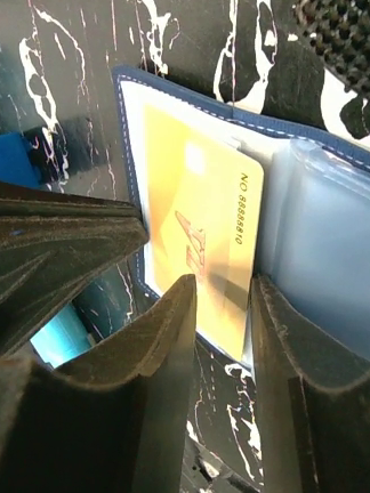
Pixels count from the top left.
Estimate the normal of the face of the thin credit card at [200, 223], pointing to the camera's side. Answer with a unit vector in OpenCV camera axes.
x=-0.77, y=0.42, z=-0.48
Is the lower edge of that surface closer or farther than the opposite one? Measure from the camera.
Farther
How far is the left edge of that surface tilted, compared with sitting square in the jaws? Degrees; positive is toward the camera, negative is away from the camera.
-46
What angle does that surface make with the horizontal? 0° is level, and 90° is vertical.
5°
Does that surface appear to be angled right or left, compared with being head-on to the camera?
Left
